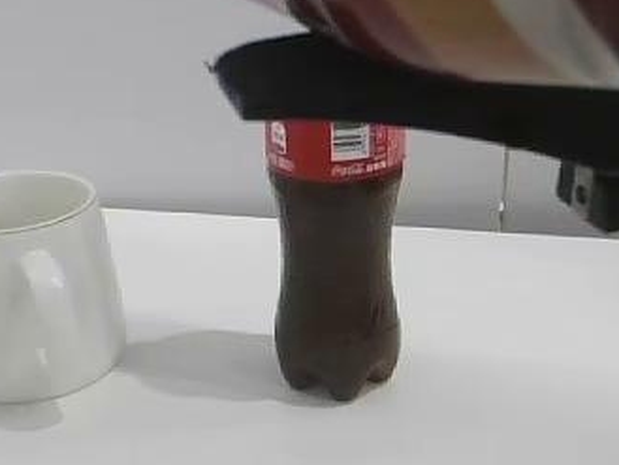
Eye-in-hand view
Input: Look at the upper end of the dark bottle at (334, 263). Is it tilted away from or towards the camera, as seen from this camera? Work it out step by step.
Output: Ends: upper (331, 123); lower (337, 400)
Axis, lower to upper (right, down, forward): [-0.03, -0.92, -0.40]
Result: towards
